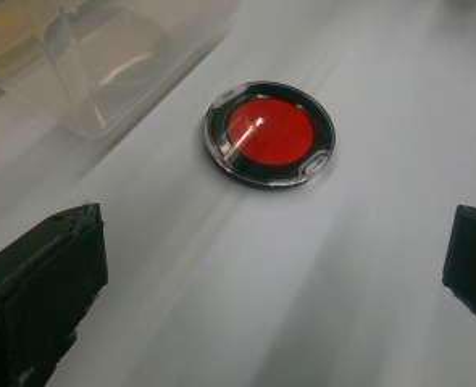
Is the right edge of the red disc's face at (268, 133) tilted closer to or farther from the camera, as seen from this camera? farther
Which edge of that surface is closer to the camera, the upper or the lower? lower
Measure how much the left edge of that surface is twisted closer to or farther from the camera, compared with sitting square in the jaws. closer by 5°
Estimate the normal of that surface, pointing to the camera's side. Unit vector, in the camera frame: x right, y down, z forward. [0.08, -0.49, -0.87]
